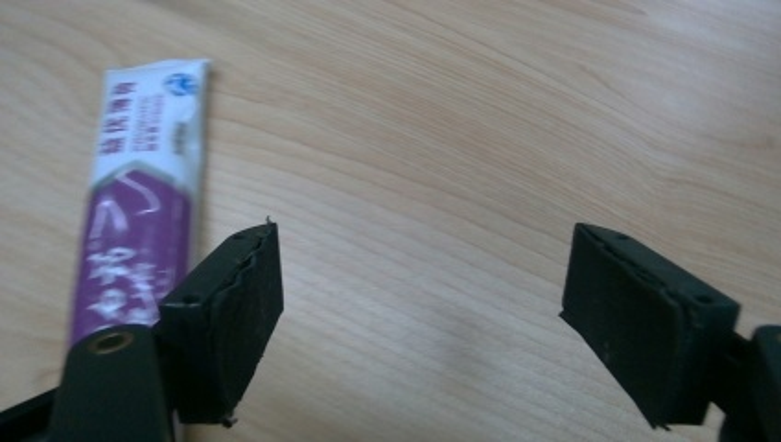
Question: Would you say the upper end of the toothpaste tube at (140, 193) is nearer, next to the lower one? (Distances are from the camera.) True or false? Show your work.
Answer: Ends: upper (163, 46); lower (118, 343)
Axis, lower to upper (right, down, forward): (-0.15, -0.89, 0.44)
Result: false

